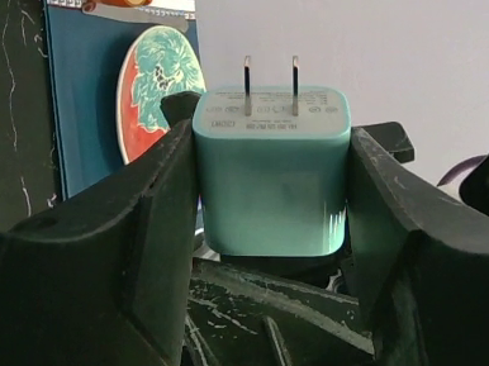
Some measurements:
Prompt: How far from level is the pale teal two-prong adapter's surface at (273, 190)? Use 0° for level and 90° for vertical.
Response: 78°

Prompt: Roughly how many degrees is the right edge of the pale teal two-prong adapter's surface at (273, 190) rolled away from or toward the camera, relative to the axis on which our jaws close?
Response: 0°

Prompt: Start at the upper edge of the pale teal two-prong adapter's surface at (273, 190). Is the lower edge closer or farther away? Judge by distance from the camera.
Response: farther away

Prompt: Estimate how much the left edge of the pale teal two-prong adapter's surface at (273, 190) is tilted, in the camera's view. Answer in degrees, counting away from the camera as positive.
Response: 1

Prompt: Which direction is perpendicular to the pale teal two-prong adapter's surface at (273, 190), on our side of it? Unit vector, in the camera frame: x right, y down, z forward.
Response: x=-0.06, y=0.64, z=-0.76

